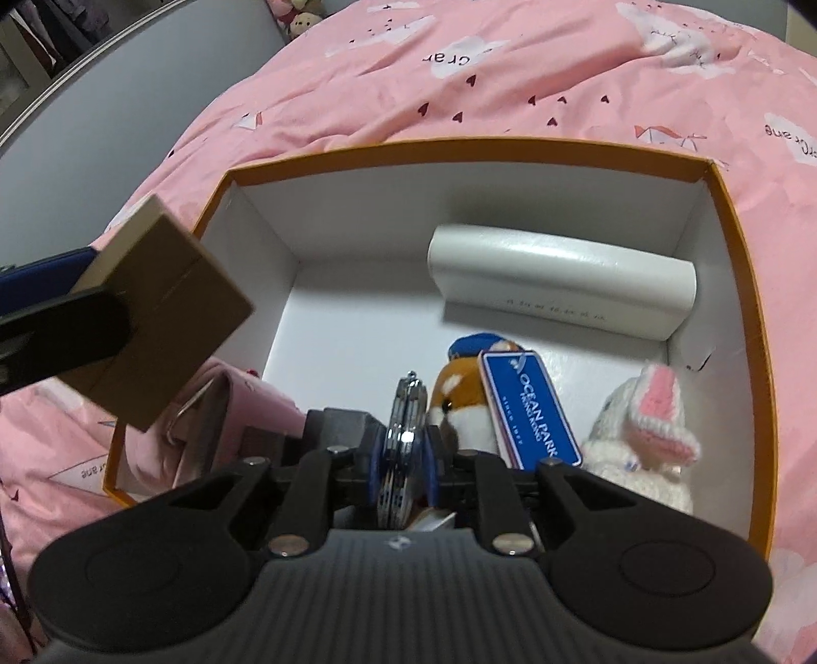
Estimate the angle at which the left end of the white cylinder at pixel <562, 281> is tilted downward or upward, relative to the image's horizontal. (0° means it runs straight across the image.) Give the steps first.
Ends: left <427, 261>; right <693, 308>
Result: Up by 10°.
